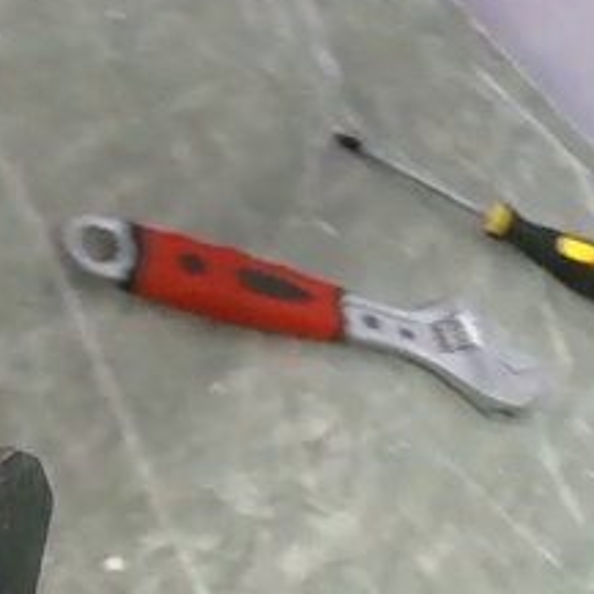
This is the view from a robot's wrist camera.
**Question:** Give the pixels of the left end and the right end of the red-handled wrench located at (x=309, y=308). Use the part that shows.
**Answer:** (x=61, y=237) and (x=548, y=377)

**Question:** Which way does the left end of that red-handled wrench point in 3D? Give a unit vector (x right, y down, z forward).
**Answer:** (-0.87, -0.25, -0.42)

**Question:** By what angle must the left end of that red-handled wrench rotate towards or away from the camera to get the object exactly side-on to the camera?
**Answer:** turn it 27 degrees away from the camera

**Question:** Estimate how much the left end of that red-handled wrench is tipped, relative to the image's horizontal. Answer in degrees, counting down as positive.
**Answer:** -16

